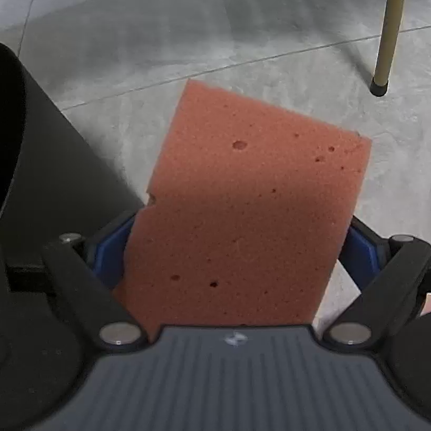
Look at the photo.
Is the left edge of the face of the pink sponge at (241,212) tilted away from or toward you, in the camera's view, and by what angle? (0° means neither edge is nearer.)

Away by 2 degrees.

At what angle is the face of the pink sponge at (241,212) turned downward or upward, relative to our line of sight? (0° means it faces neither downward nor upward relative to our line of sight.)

Up by 1 degree.

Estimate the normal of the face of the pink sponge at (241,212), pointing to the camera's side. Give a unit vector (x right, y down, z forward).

(-0.10, -0.02, -1.00)

